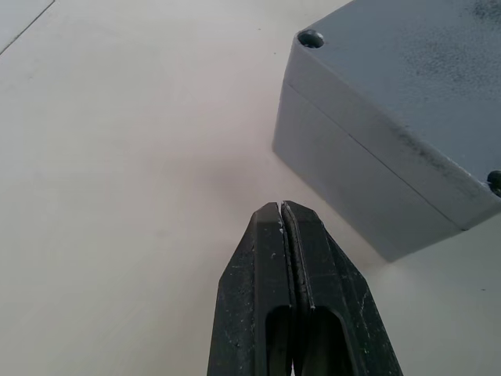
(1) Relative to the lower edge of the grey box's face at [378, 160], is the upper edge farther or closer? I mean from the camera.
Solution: closer
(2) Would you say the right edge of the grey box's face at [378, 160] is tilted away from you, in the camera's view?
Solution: no
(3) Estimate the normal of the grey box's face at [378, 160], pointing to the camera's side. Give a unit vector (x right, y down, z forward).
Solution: (-0.73, 0.57, -0.38)
